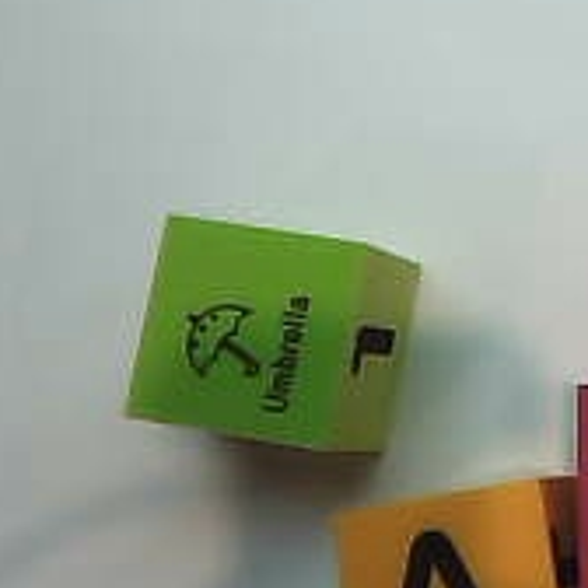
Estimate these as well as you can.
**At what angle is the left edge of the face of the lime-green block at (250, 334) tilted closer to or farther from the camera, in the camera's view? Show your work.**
Normal (right, down, forward): [-0.34, -0.10, -0.94]
Result: 21 deg farther

